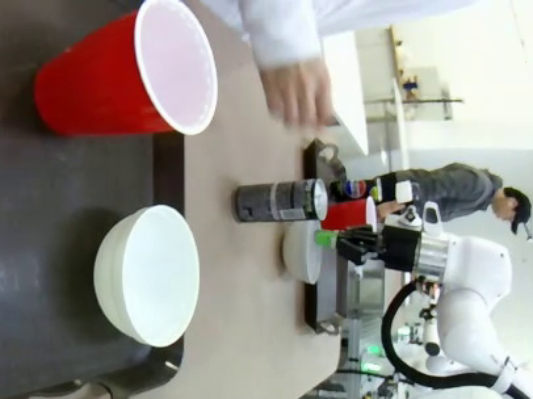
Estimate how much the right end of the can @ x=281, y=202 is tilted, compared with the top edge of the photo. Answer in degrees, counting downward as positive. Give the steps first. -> Ends: right x=327, y=199; left x=234, y=206
Result: -4
